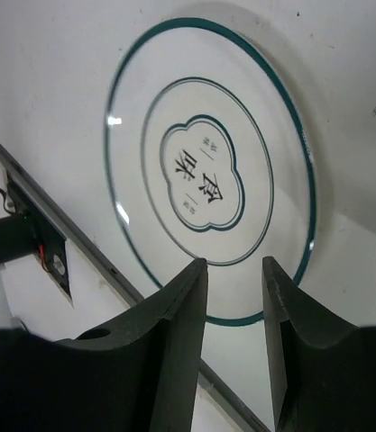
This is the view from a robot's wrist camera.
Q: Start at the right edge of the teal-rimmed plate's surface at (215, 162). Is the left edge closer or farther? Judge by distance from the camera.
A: Farther
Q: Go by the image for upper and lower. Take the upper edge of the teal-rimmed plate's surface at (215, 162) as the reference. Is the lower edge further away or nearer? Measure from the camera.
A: Further away
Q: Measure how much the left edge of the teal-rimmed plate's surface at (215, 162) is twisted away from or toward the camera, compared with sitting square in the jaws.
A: 42° away from the camera
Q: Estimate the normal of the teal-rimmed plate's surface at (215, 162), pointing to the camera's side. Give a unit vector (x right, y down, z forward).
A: [-0.78, 0.28, -0.57]
